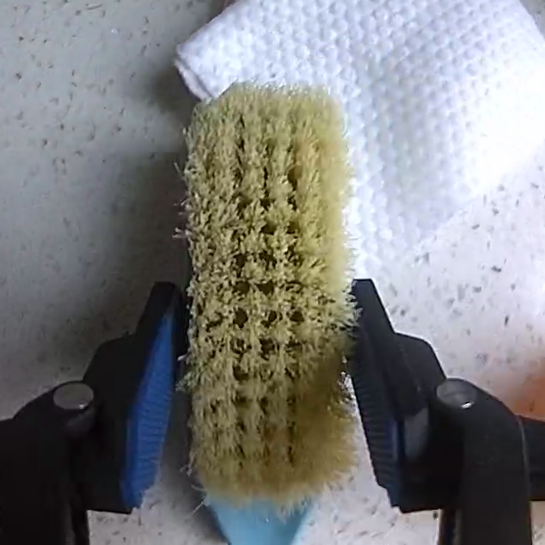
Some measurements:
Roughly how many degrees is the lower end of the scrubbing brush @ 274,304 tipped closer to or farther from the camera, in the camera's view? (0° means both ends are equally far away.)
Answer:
0 degrees
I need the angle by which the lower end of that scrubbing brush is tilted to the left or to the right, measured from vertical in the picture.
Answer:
0 degrees
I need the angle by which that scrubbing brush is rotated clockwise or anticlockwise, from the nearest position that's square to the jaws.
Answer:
0 degrees
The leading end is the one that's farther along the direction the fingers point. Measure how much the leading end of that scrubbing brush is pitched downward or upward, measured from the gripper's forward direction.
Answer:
59 degrees up
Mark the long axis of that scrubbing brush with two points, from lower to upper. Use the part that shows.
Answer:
273,520 and 273,85
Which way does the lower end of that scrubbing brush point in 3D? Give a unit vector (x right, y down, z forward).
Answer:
[0.00, 1.00, -0.06]
